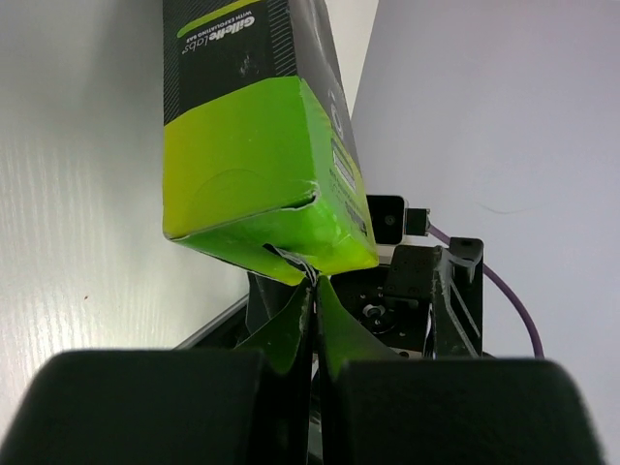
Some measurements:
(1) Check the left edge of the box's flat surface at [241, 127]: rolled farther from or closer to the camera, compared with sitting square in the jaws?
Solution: Farther from the camera.
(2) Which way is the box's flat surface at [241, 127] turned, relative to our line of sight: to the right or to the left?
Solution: To the left.
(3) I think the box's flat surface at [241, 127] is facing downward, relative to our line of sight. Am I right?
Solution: No.
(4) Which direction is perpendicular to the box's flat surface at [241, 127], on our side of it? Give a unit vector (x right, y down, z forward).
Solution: (-0.24, -0.31, -0.92)
